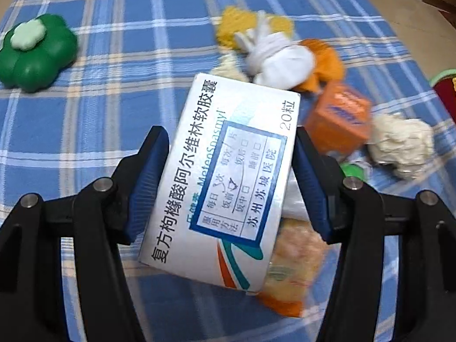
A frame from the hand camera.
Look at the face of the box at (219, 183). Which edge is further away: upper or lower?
upper
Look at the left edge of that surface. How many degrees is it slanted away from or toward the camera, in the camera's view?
toward by 1 deg
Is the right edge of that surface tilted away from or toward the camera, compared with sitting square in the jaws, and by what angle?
away by 3 deg
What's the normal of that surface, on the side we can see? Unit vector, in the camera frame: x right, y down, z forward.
[0.05, -0.20, -0.98]
